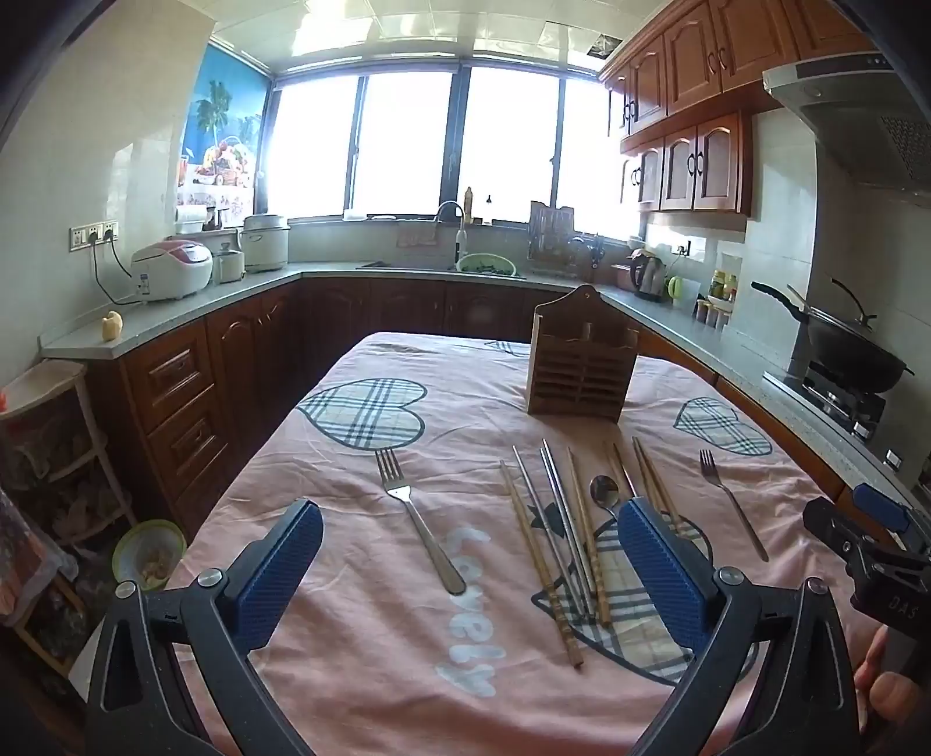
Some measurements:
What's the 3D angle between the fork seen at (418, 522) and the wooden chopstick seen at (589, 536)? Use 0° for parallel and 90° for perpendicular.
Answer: 33 deg
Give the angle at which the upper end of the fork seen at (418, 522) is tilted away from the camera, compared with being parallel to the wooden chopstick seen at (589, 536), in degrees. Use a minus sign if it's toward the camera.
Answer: -3
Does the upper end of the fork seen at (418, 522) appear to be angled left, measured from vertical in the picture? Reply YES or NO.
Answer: YES
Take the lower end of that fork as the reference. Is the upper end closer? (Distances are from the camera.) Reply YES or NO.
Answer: NO
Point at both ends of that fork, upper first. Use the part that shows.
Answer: (378, 449) and (461, 594)
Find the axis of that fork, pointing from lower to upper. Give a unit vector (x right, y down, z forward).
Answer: [-0.47, -0.41, 0.78]
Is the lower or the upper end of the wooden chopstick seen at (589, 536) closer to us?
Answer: lower
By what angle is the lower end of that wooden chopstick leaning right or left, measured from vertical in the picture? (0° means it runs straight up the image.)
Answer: 12 deg right
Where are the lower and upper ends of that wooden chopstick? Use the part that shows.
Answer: (607, 627) and (567, 445)
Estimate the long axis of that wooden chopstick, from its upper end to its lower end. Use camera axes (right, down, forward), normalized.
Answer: [-0.09, 0.40, -0.91]
